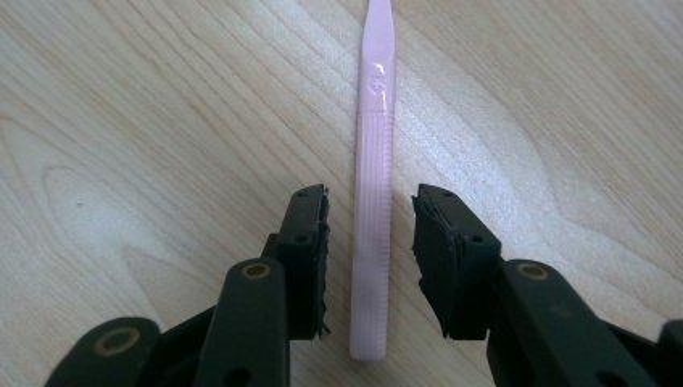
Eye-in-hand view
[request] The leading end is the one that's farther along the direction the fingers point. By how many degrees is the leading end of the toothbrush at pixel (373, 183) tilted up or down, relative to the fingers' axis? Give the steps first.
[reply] Ends: upper (379, 0); lower (366, 360)
Axis, lower to upper (right, down, forward): x=0.03, y=-1.00, z=-0.03
Fingers: x=-0.01, y=-0.31, z=0.95
Result: 74° up.
